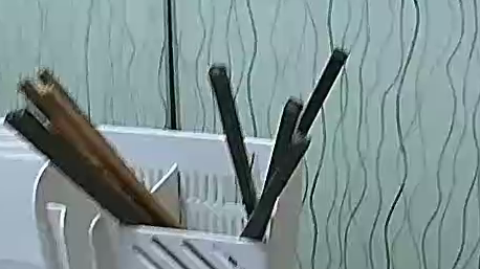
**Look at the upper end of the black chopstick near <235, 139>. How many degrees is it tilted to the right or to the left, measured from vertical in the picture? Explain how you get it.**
Ends: upper <216, 64>; lower <254, 214>
Result: Left by 14°.

